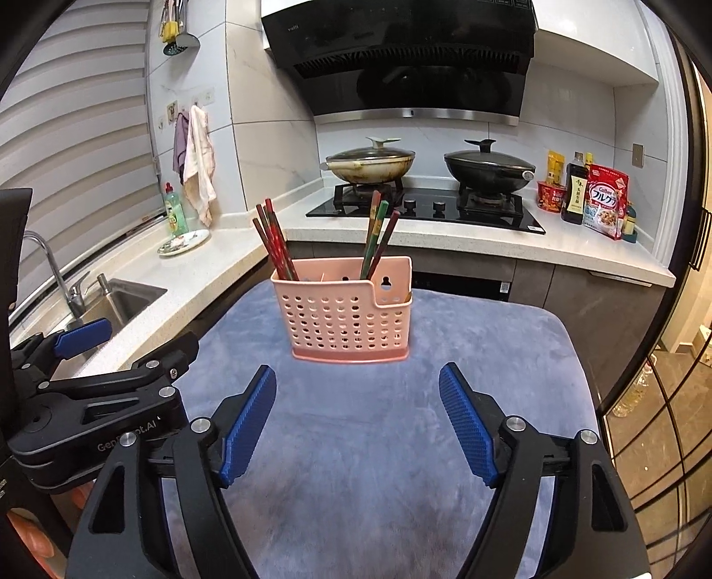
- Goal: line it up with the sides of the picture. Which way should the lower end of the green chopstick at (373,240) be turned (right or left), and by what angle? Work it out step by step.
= Ends: lower (361,279); upper (385,200)
Result: Turn it 17° right
